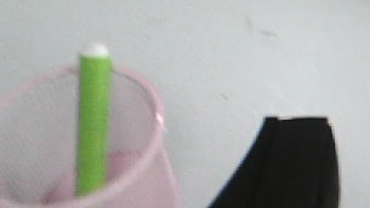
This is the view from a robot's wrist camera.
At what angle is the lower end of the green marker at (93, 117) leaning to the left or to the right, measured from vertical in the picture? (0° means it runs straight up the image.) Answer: left by 2 degrees
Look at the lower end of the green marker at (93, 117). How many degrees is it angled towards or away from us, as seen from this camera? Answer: away by 34 degrees
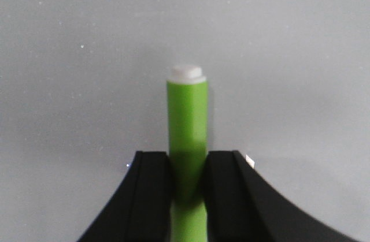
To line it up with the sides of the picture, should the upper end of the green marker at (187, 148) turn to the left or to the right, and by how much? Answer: turn it right by 1 degree
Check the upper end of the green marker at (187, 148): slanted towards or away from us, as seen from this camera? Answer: towards
